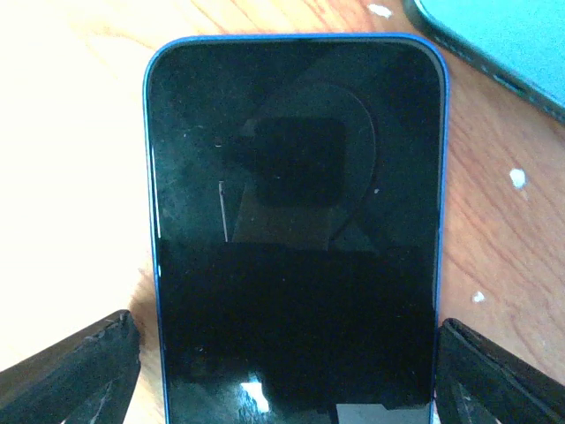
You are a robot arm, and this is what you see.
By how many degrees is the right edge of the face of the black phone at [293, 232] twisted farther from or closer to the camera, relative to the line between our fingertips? 0°
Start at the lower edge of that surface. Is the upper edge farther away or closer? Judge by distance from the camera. closer
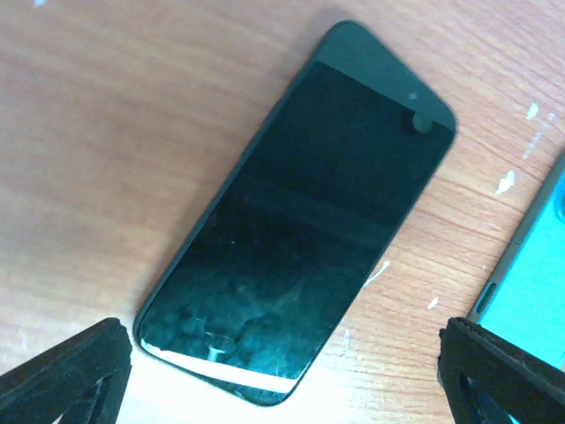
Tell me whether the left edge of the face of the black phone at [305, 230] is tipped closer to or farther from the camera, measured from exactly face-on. closer
